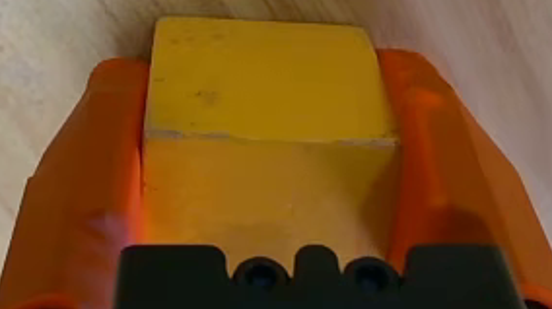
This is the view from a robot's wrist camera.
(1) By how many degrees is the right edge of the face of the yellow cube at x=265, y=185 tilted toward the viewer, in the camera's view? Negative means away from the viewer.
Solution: -5
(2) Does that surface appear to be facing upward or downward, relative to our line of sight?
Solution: Down.
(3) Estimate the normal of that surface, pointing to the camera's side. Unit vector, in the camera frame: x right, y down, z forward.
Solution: (0.08, 0.59, -0.80)
